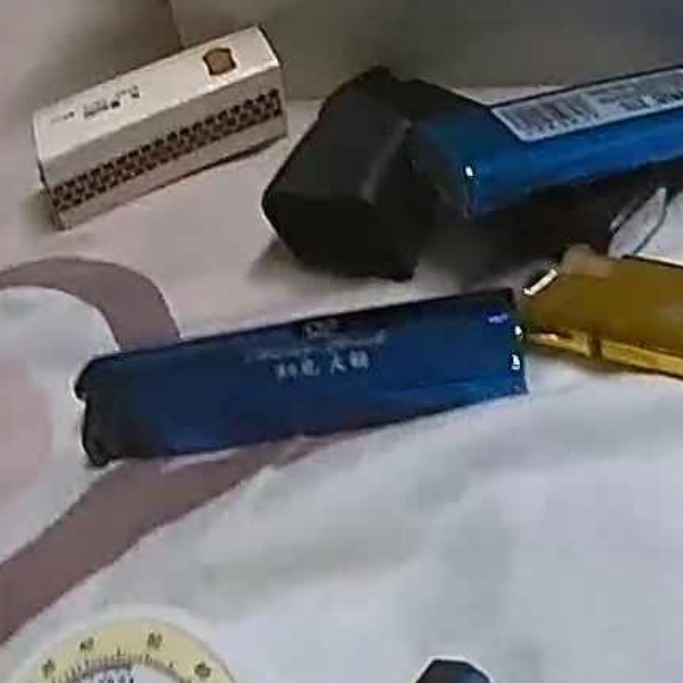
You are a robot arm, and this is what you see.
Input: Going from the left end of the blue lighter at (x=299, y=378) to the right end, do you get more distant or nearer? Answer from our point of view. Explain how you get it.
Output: Ends: right (x=522, y=340); left (x=79, y=420)
Axis, left to right (right, down, forward): (0.97, -0.15, -0.17)
Result: nearer
